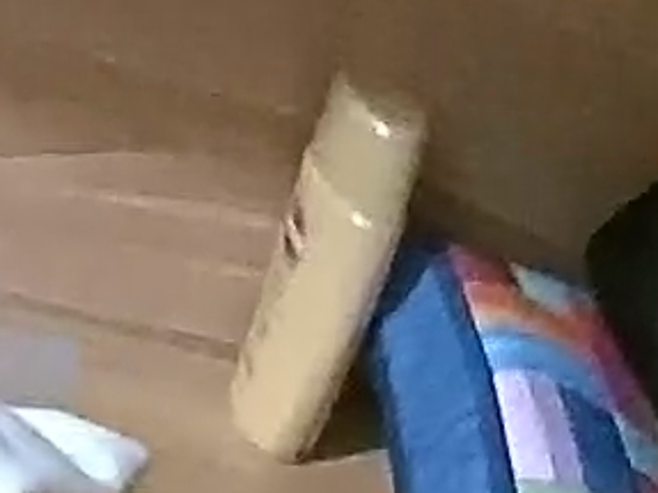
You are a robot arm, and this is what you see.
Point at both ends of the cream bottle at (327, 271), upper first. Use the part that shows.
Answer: (386, 90) and (259, 448)
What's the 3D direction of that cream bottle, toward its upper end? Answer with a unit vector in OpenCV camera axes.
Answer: [0.33, -0.82, -0.47]
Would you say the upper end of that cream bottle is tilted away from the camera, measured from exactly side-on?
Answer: No
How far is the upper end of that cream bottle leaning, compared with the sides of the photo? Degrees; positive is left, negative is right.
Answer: -20
